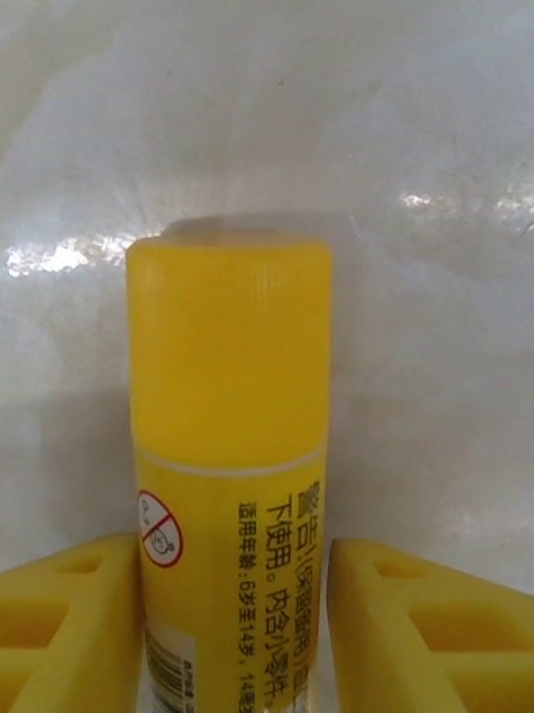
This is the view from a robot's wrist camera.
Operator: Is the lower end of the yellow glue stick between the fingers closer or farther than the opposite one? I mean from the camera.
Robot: Farther.
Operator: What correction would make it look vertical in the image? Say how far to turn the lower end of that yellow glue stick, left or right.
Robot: Turn it 1° right.
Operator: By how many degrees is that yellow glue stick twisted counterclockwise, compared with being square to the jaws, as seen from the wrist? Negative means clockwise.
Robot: -1
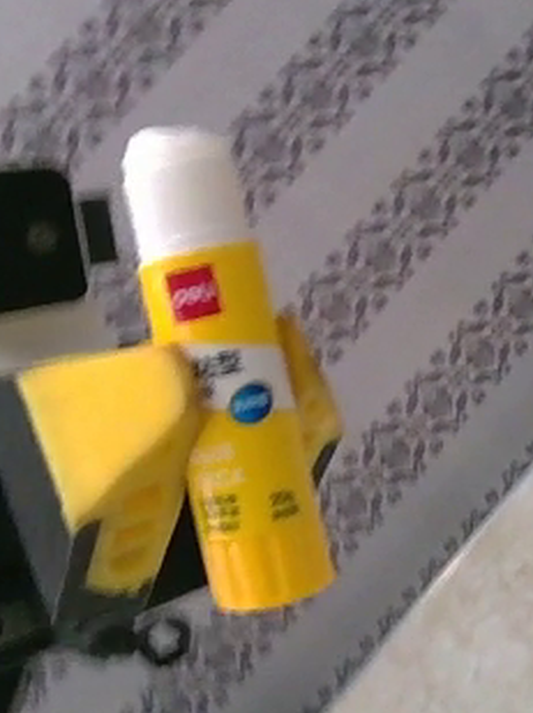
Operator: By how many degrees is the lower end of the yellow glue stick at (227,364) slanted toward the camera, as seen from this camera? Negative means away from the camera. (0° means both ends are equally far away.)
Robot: 0
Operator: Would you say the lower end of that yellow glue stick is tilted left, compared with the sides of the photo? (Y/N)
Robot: N
